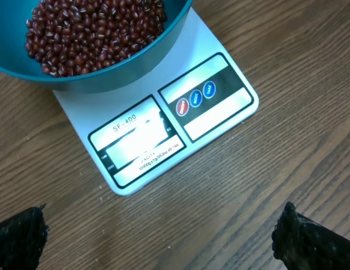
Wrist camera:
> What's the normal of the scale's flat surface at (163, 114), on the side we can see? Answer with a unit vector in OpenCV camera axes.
(0.03, -0.13, -0.99)
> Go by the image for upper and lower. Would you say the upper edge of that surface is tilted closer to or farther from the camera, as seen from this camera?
Farther from the camera
